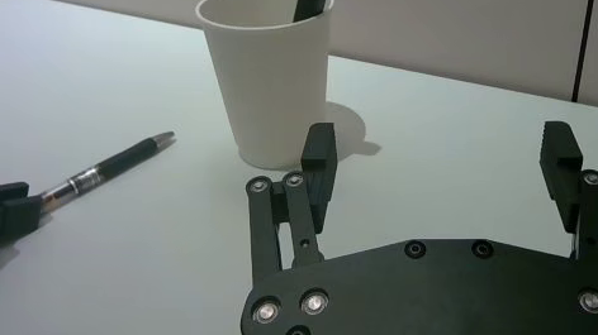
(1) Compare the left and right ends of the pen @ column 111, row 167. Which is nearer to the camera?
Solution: Left
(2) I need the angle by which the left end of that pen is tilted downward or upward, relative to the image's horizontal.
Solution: 28° down
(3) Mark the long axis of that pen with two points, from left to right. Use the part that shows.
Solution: column 38, row 206 and column 174, row 134
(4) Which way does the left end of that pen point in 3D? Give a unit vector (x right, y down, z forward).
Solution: (-0.71, 0.50, -0.50)
